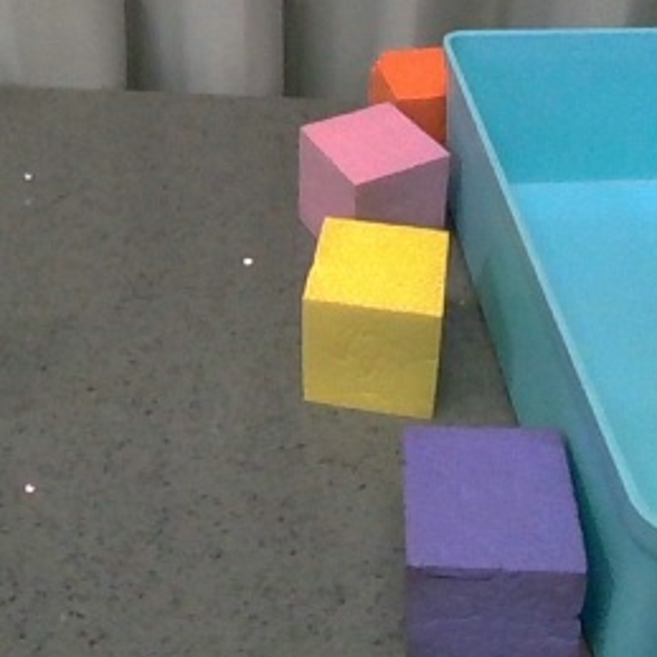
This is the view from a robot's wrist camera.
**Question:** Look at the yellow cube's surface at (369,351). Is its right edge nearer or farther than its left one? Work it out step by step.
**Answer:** Normal (right, down, forward): x=-0.18, y=0.66, z=-0.73
Result: nearer

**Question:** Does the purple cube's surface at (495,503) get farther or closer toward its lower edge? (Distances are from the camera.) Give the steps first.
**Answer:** Normal (right, down, forward): x=0.01, y=-0.73, z=-0.69
Result: closer

